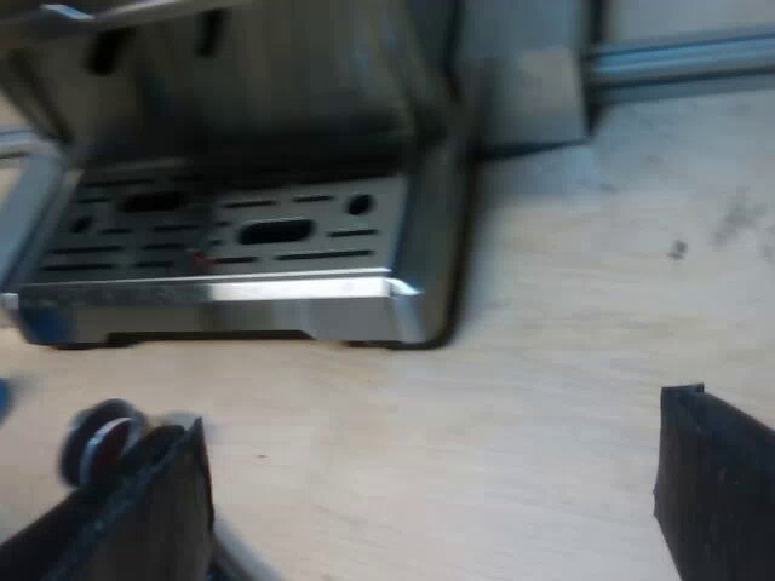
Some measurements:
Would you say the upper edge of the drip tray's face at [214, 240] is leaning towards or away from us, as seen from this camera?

away

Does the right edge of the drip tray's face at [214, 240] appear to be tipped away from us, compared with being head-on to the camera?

nope

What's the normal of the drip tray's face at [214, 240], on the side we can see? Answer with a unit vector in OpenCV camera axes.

[-0.31, -0.58, -0.76]

